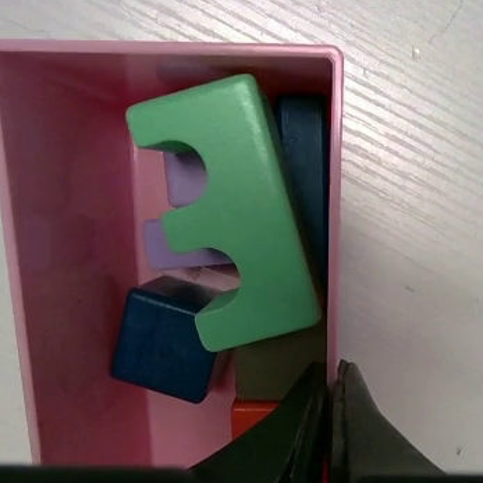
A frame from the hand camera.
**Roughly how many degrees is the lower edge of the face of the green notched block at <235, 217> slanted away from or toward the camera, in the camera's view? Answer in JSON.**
{"direction": "away", "degrees": 6}

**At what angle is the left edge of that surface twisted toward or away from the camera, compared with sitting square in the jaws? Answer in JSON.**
{"direction": "away", "degrees": 1}

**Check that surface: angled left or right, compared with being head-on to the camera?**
Left.

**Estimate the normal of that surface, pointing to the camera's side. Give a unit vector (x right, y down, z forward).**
(-0.21, 0.14, -0.97)

